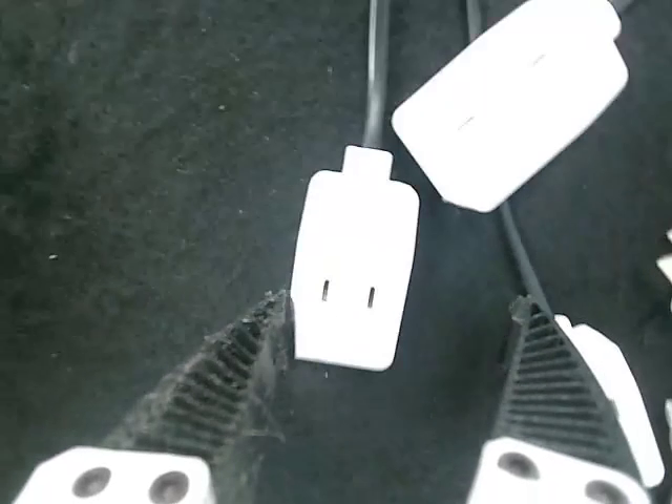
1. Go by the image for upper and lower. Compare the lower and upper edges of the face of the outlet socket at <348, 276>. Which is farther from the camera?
The lower edge.
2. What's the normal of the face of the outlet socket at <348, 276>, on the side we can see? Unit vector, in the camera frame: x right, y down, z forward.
[0.02, 0.22, -0.98]
